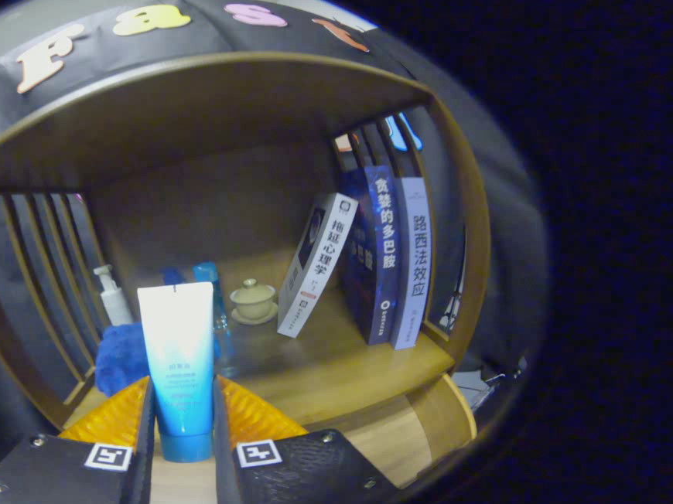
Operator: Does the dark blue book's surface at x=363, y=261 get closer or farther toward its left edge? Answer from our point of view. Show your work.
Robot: Normal (right, down, forward): [-0.97, 0.11, -0.22]
Result: farther
